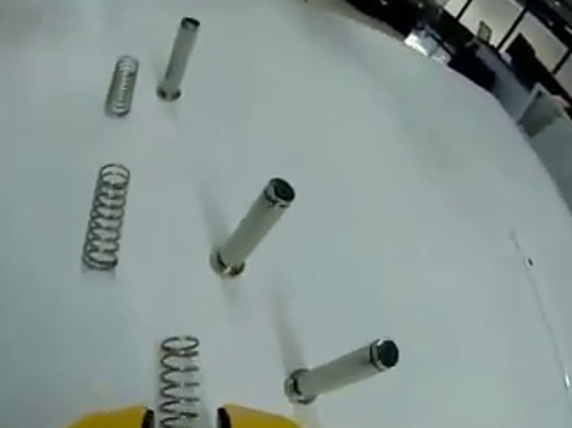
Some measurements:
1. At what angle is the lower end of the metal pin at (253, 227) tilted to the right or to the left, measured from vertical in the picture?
37° left
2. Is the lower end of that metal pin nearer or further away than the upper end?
further away
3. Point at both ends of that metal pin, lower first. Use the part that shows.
(218, 272) and (286, 182)
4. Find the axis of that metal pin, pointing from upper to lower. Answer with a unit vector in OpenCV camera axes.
[-0.47, 0.56, 0.68]
